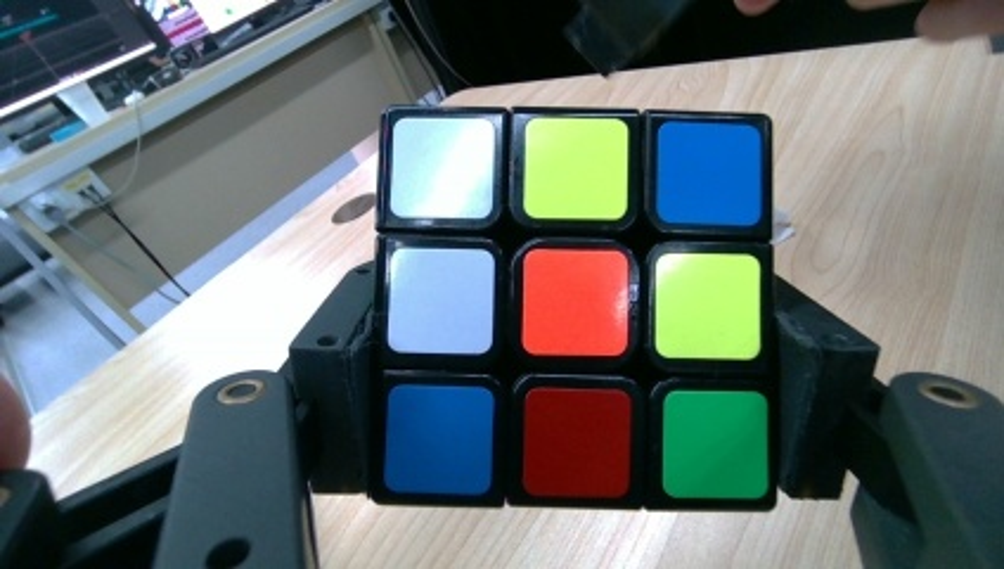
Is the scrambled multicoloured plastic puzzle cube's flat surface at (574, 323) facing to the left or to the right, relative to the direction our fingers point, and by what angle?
Left by 3°.
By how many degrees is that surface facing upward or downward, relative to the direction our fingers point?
Up by 22°.
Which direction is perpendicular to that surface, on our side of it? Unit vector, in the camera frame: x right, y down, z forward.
(-0.04, -0.08, -1.00)
